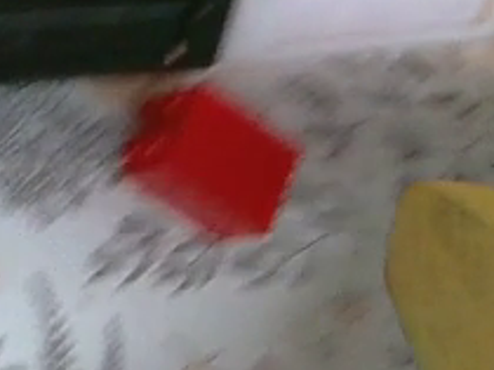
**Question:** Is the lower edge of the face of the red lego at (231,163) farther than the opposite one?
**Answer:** no

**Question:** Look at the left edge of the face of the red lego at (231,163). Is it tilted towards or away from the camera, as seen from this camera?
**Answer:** towards

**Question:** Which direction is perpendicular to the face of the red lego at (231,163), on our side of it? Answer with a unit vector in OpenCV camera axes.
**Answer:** x=0.51, y=-0.11, z=-0.86

